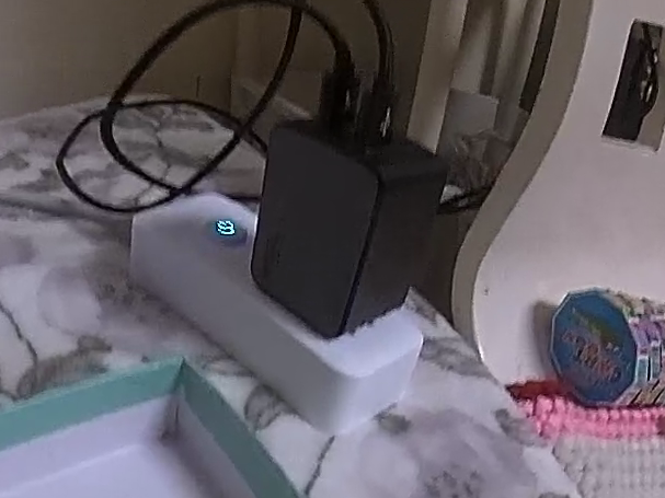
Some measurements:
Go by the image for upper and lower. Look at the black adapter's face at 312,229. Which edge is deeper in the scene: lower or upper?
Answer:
lower
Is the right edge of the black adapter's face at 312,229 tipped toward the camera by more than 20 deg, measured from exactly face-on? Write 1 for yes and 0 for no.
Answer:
1
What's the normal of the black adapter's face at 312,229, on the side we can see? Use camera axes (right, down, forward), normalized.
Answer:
[-0.60, 0.28, -0.75]
